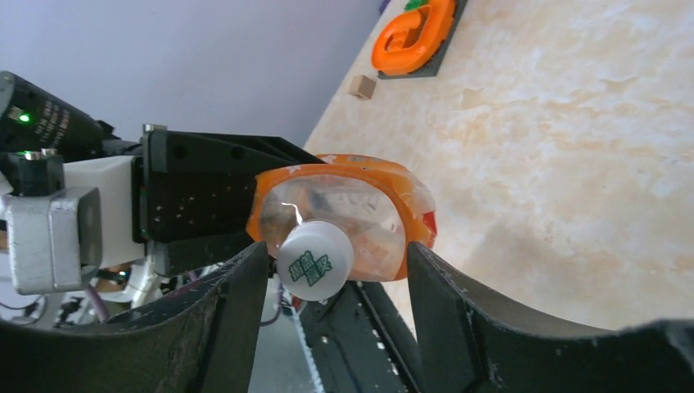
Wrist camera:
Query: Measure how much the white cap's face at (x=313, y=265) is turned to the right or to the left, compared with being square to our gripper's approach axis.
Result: 7° left.
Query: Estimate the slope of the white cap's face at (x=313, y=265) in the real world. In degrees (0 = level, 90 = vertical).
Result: 54°.
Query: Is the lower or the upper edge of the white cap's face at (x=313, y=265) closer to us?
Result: Upper.
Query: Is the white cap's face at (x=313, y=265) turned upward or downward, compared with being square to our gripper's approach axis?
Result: Up.
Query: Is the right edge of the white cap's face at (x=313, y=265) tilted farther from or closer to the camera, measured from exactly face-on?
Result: Closer.
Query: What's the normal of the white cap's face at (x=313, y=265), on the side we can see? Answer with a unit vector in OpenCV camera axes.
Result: x=-0.09, y=0.12, z=-0.99
